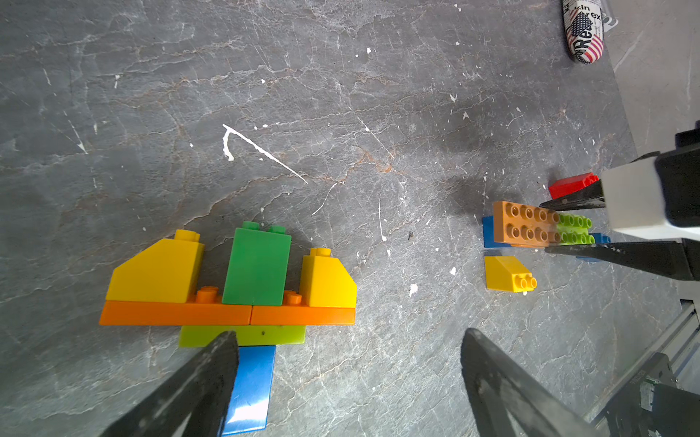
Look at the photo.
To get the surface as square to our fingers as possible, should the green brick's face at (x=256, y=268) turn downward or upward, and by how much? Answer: turn it 37 degrees downward
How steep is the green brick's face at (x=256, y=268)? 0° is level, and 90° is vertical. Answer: 1 degree
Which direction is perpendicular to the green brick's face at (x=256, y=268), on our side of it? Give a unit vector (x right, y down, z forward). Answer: (0.41, -0.13, -0.90)
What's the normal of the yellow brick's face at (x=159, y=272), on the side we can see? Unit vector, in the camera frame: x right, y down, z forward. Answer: (0.42, -0.18, -0.89)
